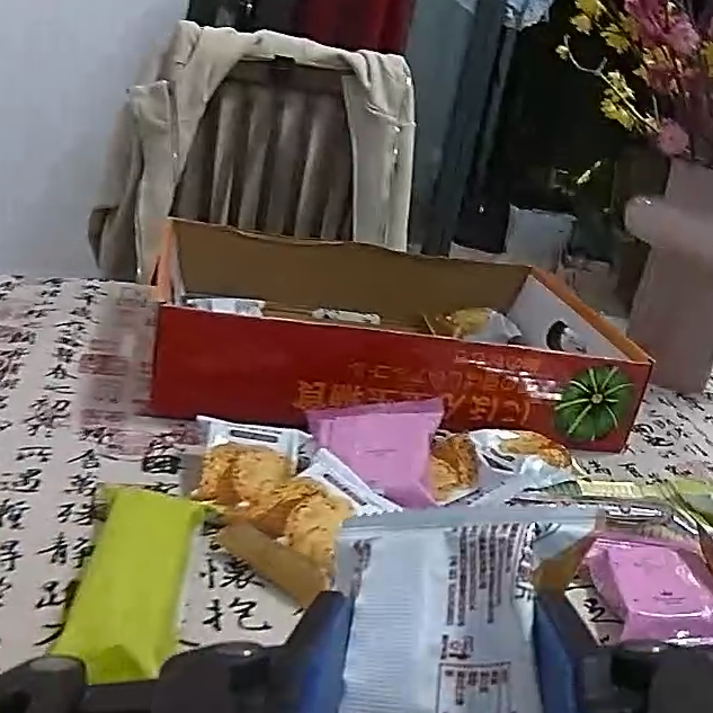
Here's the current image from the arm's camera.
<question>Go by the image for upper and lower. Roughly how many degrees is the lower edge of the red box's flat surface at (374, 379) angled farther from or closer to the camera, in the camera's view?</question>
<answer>Farther by 26°</answer>
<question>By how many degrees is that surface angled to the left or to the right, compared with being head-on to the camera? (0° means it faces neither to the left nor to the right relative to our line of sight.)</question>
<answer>Right by 12°</answer>
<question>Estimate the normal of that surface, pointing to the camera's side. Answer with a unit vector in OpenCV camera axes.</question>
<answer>x=0.17, y=0.41, z=-0.89</answer>
